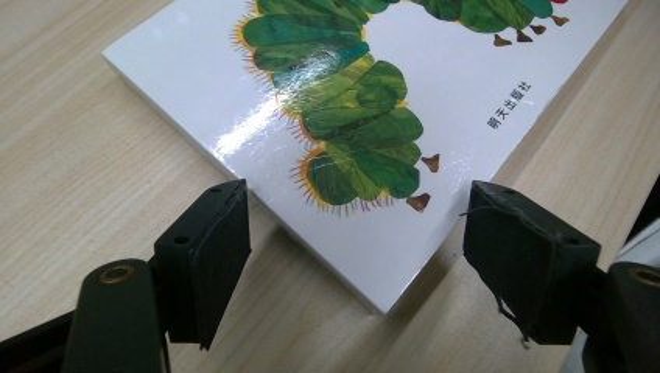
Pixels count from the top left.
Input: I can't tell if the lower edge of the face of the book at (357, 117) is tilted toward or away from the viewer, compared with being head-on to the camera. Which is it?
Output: toward the viewer
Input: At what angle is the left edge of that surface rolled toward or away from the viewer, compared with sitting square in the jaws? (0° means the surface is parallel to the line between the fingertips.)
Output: toward the viewer by 3°
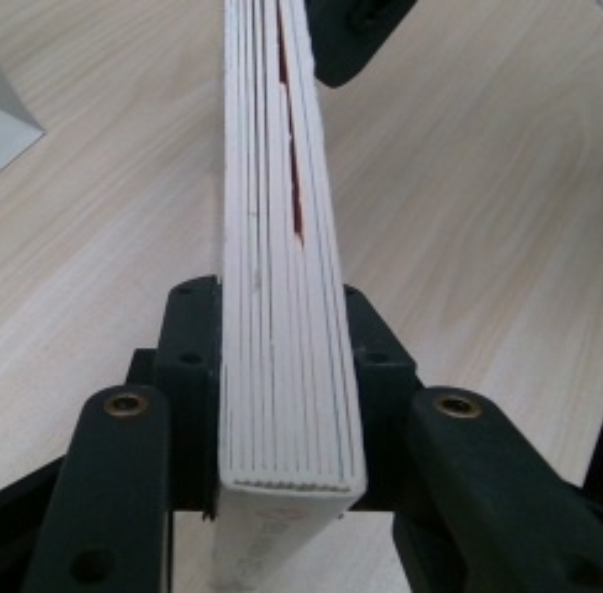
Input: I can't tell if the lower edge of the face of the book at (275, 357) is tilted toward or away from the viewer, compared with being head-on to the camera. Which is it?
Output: toward the viewer
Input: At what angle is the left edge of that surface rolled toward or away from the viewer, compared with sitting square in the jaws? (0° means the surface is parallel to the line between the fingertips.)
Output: toward the viewer by 1°
